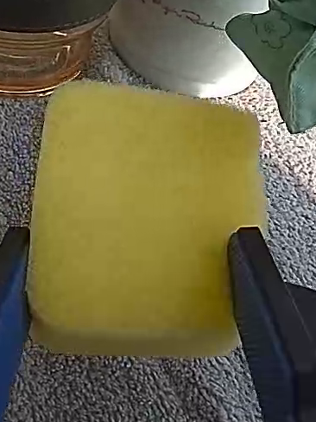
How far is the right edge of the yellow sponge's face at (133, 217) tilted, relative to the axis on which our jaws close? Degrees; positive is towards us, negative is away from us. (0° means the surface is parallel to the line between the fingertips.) -9
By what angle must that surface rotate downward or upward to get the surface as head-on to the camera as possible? Turn it down by 23 degrees
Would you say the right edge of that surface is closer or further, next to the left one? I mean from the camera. Further
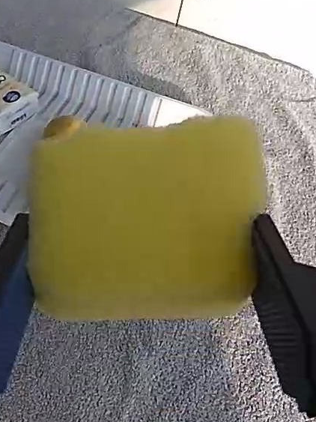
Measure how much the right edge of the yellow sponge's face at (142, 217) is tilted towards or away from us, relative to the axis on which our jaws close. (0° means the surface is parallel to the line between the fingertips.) Away by 2 degrees
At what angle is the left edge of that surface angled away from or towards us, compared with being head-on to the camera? Towards by 3 degrees
